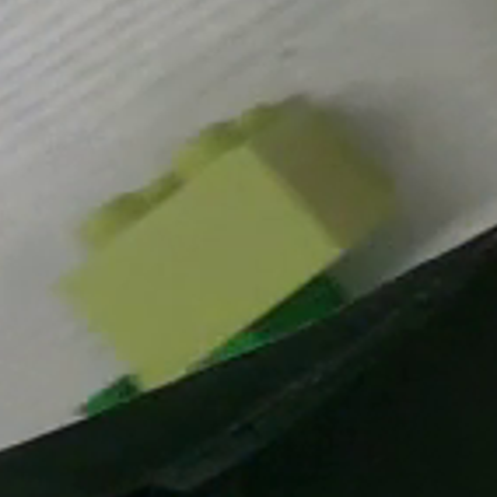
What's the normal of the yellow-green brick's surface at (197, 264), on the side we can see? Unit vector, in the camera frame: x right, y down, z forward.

x=-0.32, y=0.20, z=-0.93

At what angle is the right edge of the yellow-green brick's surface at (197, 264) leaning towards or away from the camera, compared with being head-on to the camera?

Towards the camera by 21°

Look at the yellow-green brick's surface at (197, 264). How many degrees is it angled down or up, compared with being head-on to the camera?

Down by 13°

